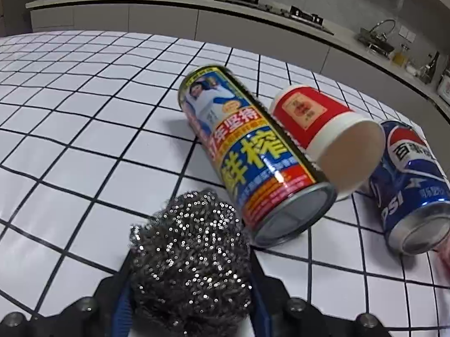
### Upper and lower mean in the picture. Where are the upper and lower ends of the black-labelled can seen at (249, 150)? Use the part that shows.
(192, 71) and (299, 233)

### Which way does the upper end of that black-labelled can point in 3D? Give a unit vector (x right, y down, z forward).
[-0.39, -0.72, 0.57]

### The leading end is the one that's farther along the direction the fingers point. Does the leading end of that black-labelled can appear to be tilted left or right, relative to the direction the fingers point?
left

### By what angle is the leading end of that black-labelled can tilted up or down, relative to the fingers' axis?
39 deg up

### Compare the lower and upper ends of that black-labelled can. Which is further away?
upper

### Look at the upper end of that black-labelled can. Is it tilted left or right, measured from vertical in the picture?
left

